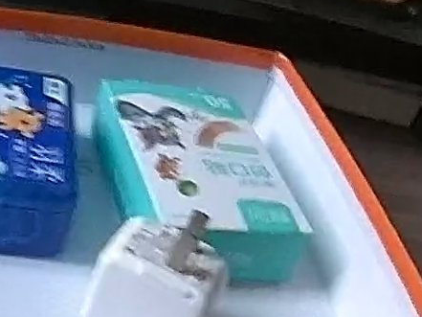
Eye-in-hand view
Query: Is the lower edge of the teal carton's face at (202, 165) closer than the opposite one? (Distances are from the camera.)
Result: Yes.
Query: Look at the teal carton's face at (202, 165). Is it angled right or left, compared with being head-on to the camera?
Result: Right.
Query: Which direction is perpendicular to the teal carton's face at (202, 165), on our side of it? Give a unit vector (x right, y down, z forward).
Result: [0.34, -0.77, -0.54]
